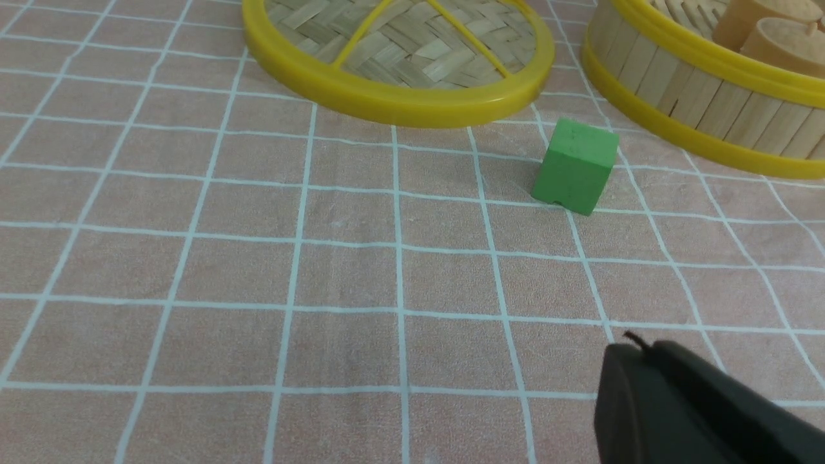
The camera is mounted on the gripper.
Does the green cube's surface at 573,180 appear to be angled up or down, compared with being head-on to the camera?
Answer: Down
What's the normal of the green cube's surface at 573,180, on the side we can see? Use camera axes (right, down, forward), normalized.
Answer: (-0.34, 0.60, -0.73)
